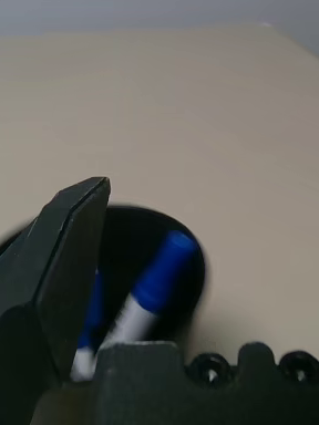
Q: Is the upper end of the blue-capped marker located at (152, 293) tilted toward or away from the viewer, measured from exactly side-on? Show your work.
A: Ends: upper (187, 235); lower (114, 355)
Axis, lower to upper (right, down, forward): x=0.51, y=-0.85, z=-0.15
Result: toward the viewer
